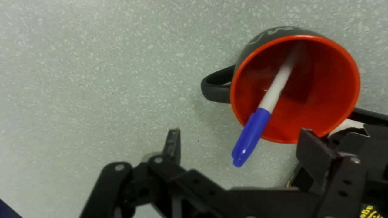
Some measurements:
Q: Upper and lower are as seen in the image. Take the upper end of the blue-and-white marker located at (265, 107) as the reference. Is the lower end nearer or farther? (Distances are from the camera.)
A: nearer
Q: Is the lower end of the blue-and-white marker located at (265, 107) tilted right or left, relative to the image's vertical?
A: left
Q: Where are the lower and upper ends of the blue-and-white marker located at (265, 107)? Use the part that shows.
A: (235, 166) and (299, 43)
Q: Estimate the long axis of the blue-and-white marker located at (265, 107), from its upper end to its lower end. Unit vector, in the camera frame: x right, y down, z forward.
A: [-0.52, 0.77, -0.37]
